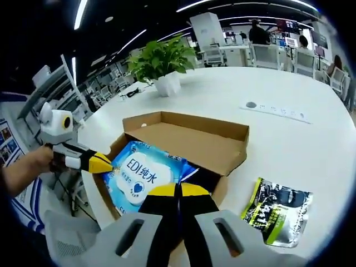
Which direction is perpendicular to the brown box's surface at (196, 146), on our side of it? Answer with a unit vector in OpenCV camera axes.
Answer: (0.00, -0.95, -0.32)
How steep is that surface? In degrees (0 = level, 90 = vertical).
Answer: 29 degrees
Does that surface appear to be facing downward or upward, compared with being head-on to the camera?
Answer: up
